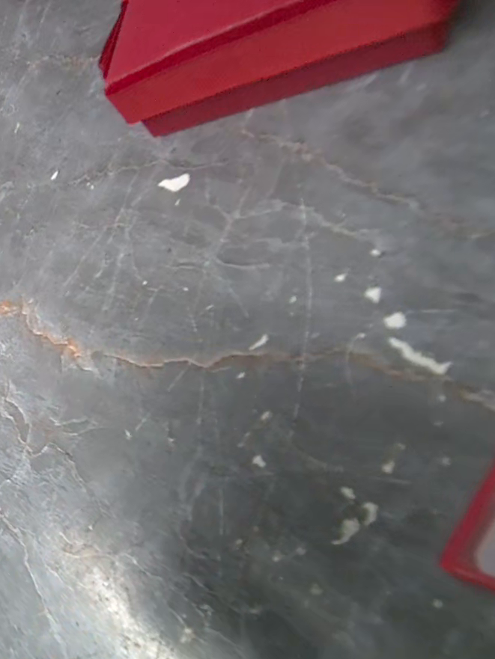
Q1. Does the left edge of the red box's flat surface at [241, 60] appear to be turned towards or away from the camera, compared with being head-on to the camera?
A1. away

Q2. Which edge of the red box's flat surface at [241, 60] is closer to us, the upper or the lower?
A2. upper

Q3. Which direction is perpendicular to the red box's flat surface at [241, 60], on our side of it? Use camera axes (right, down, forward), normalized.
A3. (-0.19, 0.92, -0.35)

